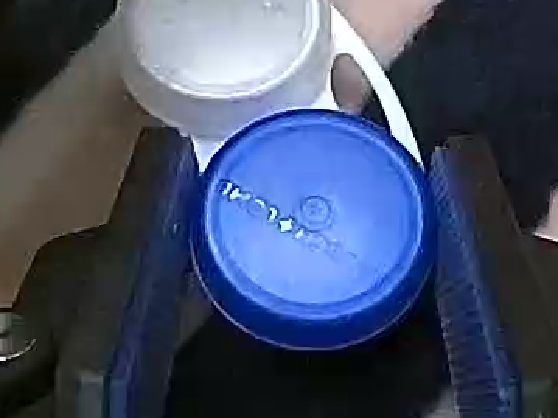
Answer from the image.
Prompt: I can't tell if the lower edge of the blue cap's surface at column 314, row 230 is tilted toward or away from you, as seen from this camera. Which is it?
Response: toward me

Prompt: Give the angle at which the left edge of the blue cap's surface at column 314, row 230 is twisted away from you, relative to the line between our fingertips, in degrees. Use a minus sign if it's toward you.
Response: 1

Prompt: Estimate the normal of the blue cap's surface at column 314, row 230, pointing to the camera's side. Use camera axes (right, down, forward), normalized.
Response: x=-0.02, y=-0.31, z=-0.95

